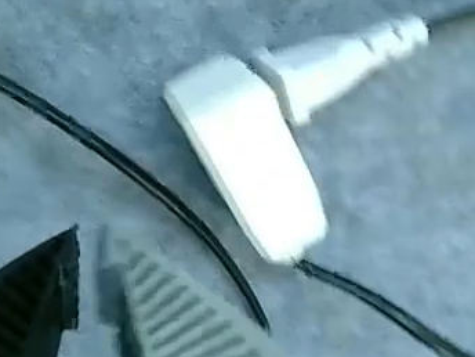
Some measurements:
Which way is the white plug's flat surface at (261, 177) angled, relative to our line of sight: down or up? Down.
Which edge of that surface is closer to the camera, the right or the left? Left.
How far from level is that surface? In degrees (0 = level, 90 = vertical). 11 degrees.
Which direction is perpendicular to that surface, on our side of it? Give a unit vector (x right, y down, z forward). x=0.34, y=0.35, z=-0.87
